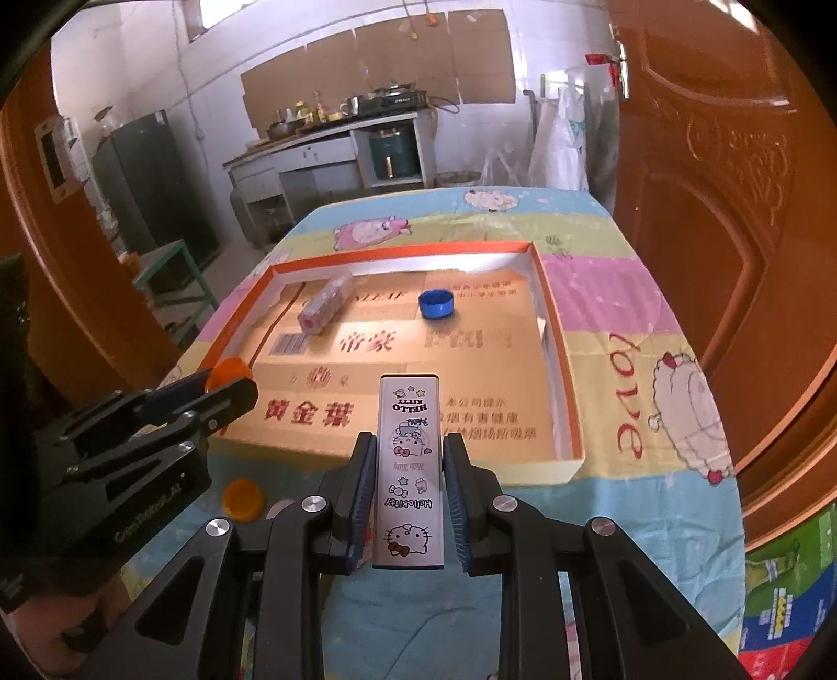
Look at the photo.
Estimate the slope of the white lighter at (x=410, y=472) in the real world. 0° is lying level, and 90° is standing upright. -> 10 degrees.
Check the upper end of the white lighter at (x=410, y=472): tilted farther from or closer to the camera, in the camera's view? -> Farther.
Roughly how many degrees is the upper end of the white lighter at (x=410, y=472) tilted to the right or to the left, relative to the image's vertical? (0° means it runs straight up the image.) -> 0 degrees.
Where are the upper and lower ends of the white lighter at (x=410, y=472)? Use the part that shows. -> (x=410, y=374) and (x=410, y=568)
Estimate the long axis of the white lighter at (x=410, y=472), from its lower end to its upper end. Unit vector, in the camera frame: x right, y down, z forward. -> (-0.01, -0.81, 0.59)
